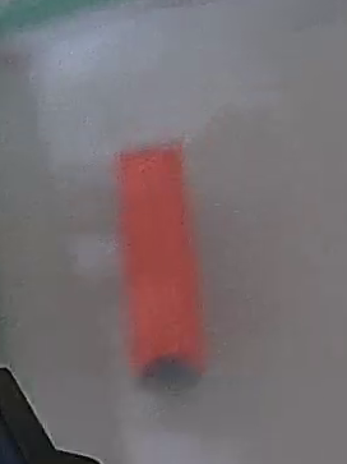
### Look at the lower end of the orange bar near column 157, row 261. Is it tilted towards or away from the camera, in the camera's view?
Towards the camera.

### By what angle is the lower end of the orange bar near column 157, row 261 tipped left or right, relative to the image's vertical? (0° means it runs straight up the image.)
Right by 5°.

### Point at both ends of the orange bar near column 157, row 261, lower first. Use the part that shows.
column 165, row 375 and column 144, row 146

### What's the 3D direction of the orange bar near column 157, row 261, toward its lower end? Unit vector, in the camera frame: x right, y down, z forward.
(0.12, 0.93, -0.34)

